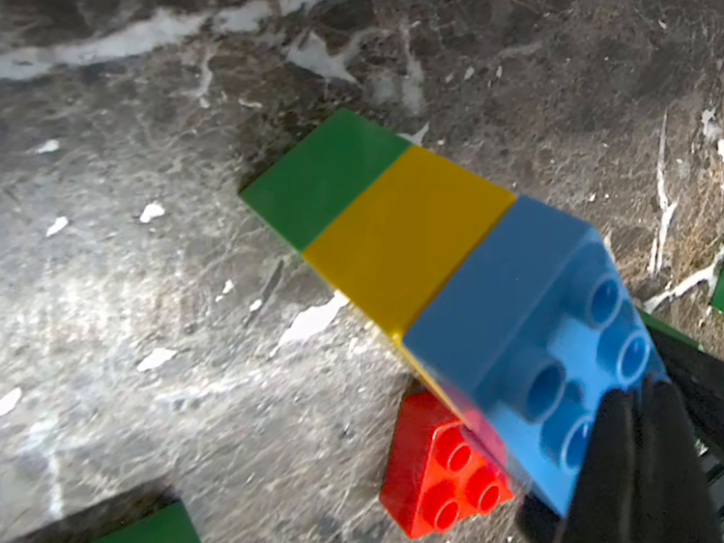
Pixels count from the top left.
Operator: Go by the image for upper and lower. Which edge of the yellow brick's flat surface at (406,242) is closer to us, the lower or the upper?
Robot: The lower edge
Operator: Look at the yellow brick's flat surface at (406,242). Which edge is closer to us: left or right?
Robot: The right edge
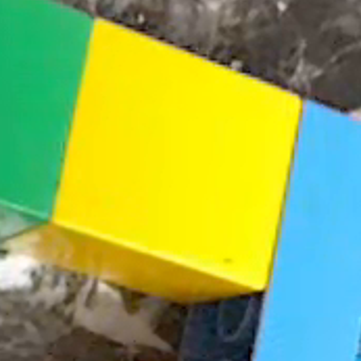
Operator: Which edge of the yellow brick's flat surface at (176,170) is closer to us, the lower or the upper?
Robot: The lower edge
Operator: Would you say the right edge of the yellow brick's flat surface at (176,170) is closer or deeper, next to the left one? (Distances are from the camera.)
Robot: Deeper
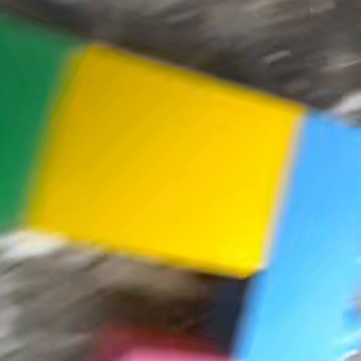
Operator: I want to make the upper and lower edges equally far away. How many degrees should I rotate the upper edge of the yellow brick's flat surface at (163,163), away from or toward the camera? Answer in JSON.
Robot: {"turn": "away", "degrees": 1}
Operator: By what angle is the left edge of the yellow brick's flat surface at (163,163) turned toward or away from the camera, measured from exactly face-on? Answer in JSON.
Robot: {"direction": "toward", "degrees": 6}
